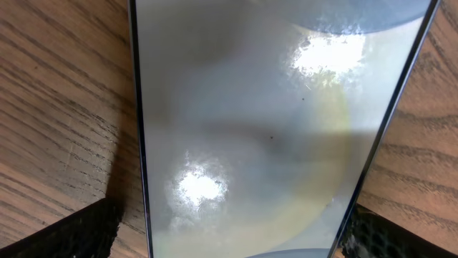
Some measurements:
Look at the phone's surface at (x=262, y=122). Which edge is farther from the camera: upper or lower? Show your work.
Normal (right, down, forward): x=-0.02, y=0.41, z=-0.91
Result: Lower.
